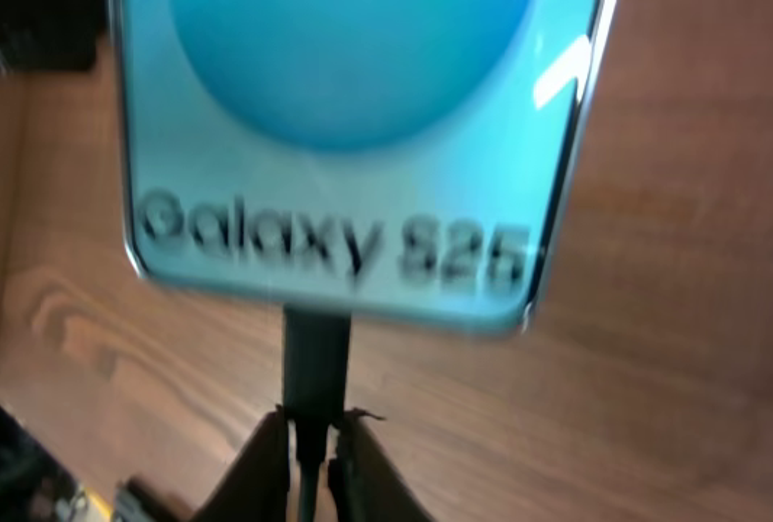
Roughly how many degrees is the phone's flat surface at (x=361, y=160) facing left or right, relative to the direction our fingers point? Left by 11°
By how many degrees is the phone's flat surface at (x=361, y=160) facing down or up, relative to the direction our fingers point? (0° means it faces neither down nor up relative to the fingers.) Up by 7°
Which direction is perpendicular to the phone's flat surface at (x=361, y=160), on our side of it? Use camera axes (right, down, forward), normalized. (-0.04, 0.30, -0.95)
